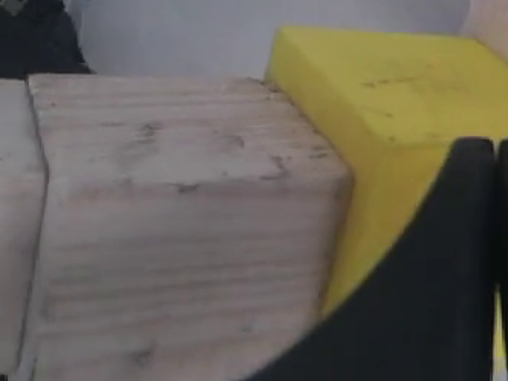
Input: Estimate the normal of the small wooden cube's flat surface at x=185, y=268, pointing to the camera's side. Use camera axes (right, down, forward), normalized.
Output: [0.30, 0.53, -0.79]
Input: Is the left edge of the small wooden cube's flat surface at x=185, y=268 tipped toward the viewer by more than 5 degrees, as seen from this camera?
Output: Yes.
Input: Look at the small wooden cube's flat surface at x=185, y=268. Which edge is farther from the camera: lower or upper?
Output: The lower edge.
